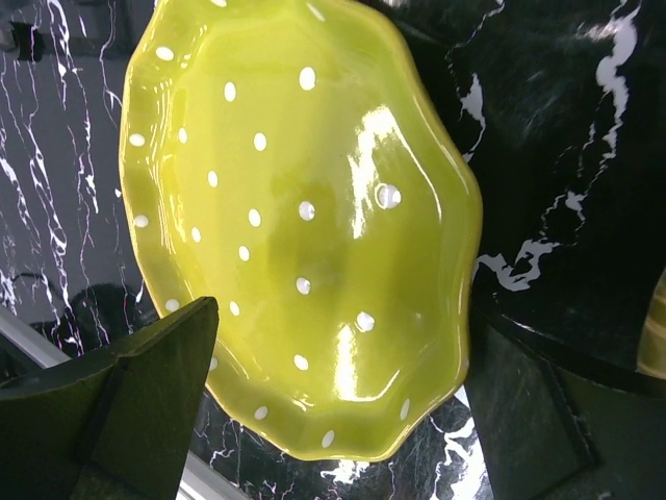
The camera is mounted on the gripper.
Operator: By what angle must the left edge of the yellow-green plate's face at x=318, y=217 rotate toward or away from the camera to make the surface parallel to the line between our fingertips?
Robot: turn it 37° toward the camera
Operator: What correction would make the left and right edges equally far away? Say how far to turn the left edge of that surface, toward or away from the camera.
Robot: turn it 41° toward the camera
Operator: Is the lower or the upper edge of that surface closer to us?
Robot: the upper edge
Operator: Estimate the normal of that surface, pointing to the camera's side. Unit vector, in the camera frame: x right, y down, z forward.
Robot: (-0.62, 0.25, -0.75)
